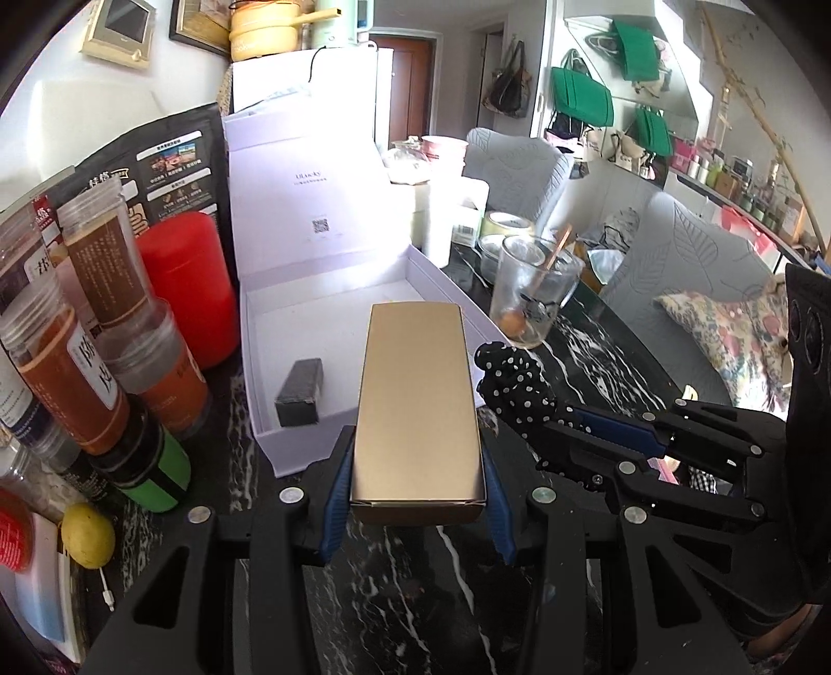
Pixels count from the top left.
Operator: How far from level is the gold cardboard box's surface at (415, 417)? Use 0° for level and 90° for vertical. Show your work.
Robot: Normal (right, down, forward): x=0.03, y=-0.69, z=-0.72
Up: x=0.07, y=-0.74, z=-0.67
Result: 5 deg.
